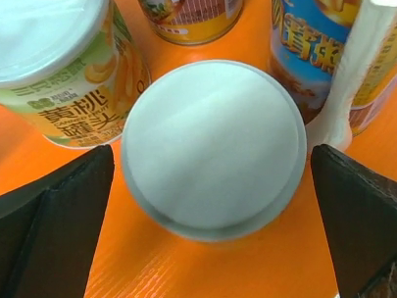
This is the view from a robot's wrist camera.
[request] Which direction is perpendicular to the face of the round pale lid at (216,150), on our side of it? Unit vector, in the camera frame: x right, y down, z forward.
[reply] (-0.15, -0.28, -0.95)
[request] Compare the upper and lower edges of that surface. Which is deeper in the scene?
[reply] the upper edge
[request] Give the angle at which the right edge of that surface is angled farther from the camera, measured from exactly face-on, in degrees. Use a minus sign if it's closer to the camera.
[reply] -7
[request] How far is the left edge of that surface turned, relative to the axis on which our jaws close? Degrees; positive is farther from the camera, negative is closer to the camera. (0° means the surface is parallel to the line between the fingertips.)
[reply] 6
